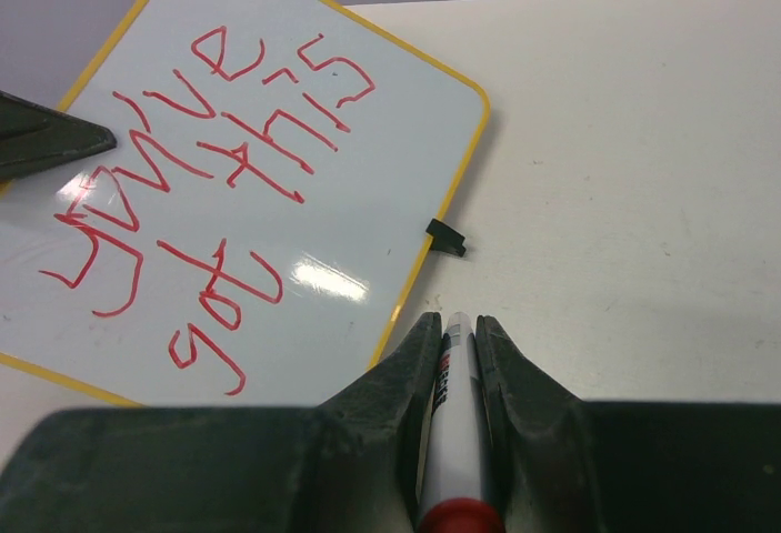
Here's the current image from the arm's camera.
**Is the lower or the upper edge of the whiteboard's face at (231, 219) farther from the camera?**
The upper edge.

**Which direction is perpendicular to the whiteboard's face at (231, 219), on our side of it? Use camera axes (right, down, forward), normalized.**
x=0.09, y=-0.16, z=-0.98

